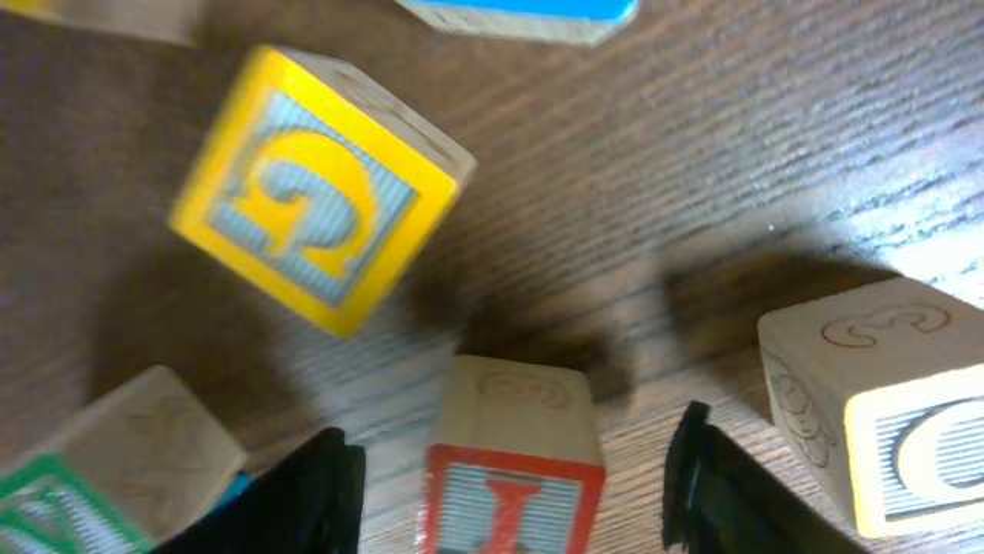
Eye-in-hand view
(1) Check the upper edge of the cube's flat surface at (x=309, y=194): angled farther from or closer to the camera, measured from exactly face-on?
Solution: closer to the camera
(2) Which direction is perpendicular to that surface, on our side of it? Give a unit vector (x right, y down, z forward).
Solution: (-0.05, 0.34, -0.94)
